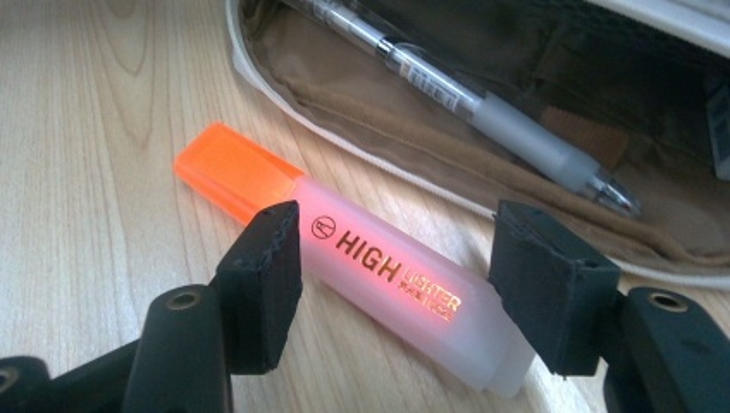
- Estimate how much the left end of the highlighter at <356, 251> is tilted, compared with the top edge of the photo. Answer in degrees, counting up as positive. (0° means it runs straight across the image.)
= 36
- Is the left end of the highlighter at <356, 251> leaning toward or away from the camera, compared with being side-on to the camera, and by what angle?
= 17 degrees away from the camera
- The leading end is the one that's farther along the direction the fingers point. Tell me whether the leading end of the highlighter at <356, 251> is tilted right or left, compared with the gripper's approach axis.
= Left
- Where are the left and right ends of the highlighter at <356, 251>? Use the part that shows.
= <194, 135> and <527, 374>
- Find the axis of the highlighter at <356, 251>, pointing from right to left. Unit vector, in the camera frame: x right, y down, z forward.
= x=-0.80, y=-0.54, z=0.28
